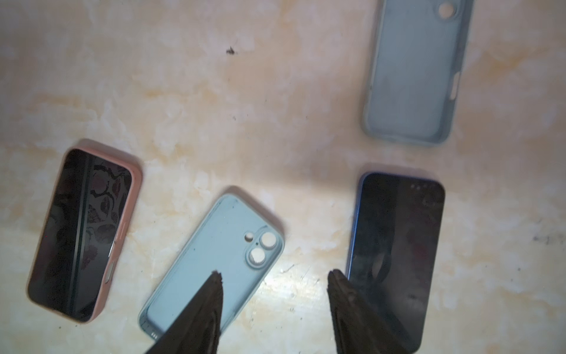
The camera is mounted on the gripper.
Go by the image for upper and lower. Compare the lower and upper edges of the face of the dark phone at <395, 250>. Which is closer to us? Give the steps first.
Normal (right, down, forward): [-0.02, 0.07, -1.00]
Result: Upper
